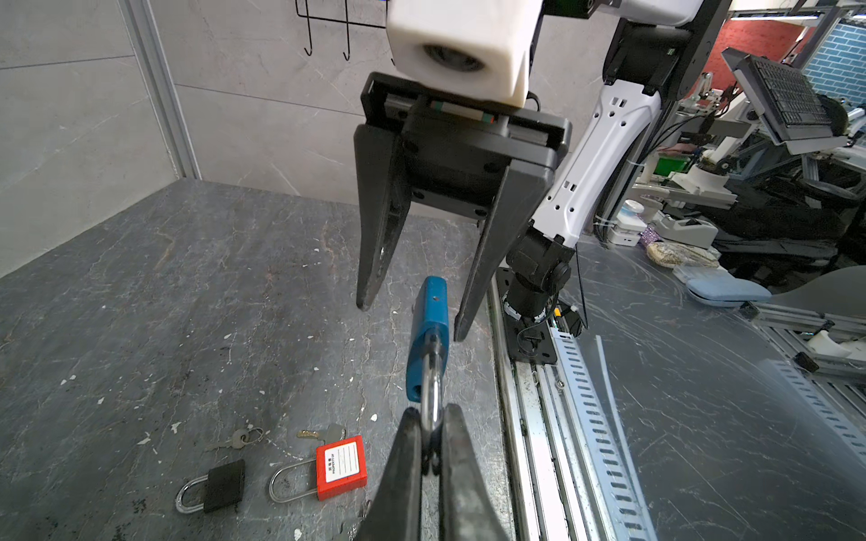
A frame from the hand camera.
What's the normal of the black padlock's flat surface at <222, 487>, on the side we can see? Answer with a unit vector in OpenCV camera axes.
[0.14, -0.75, -0.64]

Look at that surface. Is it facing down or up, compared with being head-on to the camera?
Up

